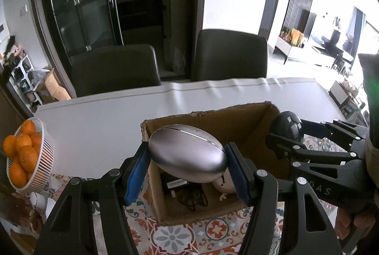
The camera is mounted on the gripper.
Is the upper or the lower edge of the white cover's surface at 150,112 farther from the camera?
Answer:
Upper.
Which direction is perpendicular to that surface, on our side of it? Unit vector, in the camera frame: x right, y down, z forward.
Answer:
(0.04, -0.54, -0.84)
